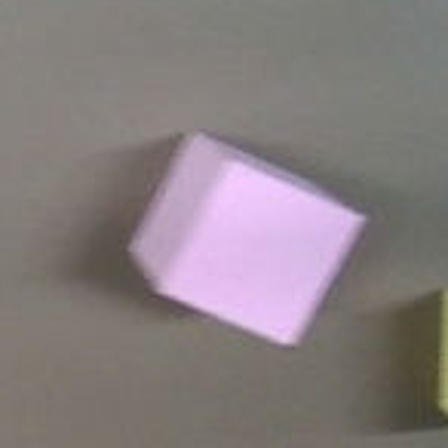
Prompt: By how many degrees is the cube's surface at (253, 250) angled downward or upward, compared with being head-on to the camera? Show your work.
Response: Normal (right, down, forward): [0.27, 0.26, -0.93]
Result: Downward by 17°.

